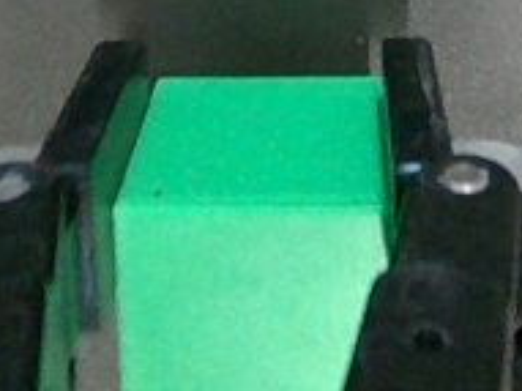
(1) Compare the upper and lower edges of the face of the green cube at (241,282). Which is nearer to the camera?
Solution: the upper edge
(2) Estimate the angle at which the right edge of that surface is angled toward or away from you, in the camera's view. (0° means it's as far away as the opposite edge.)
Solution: toward me by 8 degrees
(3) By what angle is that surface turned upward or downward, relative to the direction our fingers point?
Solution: downward by 5 degrees
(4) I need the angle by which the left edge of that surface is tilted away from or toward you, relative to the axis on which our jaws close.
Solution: away from me by 2 degrees
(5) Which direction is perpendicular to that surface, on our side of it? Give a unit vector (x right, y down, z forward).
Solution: [-0.10, 0.54, -0.84]
